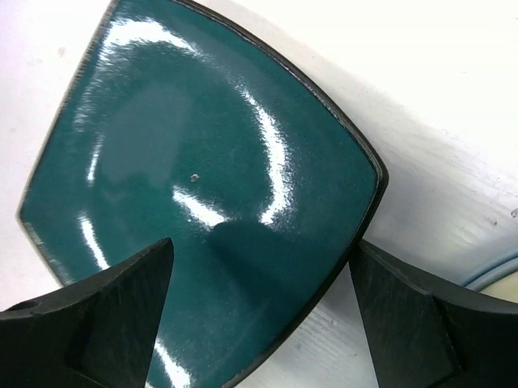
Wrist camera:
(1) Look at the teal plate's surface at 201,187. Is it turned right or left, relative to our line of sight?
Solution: left
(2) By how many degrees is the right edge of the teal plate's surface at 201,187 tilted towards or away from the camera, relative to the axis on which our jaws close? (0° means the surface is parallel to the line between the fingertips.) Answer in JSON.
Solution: {"direction": "towards", "degrees": 20}
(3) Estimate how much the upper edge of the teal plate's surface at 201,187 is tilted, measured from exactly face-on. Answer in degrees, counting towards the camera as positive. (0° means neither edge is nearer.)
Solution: 2
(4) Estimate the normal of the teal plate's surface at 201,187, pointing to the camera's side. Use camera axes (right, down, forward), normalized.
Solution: x=-0.35, y=0.05, z=-0.94
